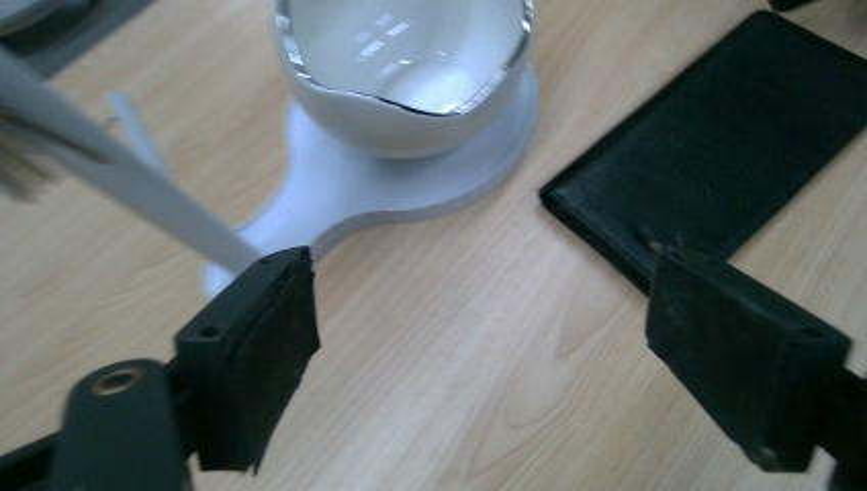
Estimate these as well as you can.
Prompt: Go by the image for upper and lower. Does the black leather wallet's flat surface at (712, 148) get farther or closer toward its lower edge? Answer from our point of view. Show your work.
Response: Normal (right, down, forward): (-0.12, -0.40, -0.91)
Result: Closer.

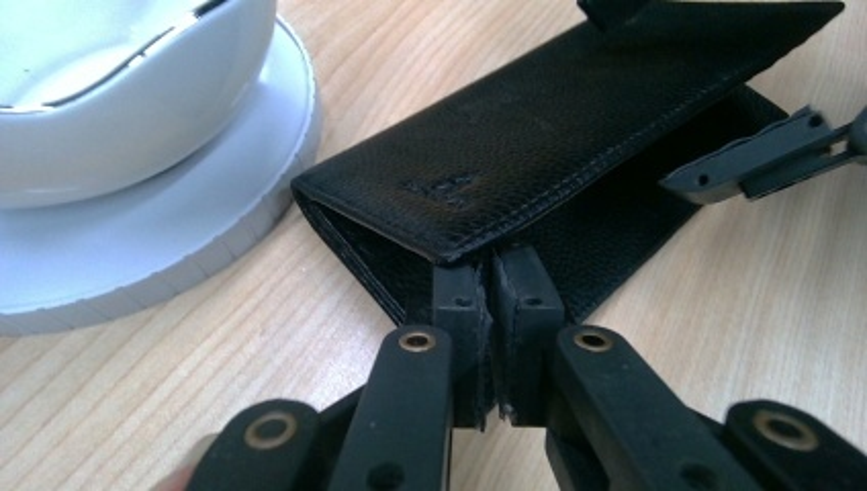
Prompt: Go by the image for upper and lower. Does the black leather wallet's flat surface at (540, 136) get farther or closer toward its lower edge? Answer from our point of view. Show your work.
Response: Normal (right, down, forward): (-0.21, -0.71, -0.67)
Result: Closer.

